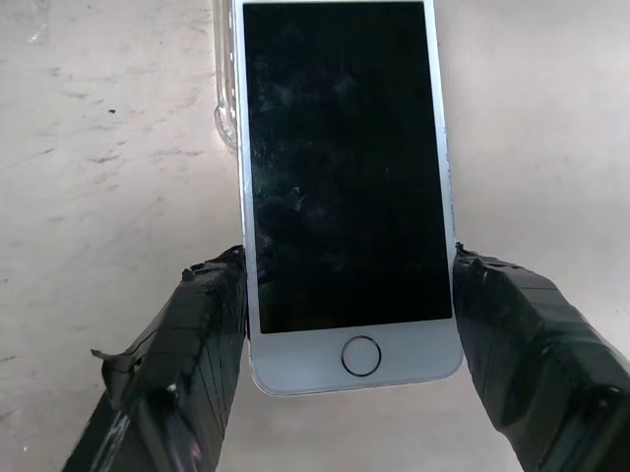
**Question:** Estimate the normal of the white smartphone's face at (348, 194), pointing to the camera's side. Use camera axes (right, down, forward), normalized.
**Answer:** (0.08, -0.05, -1.00)

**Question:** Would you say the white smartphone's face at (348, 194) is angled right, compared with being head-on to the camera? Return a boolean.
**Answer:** True

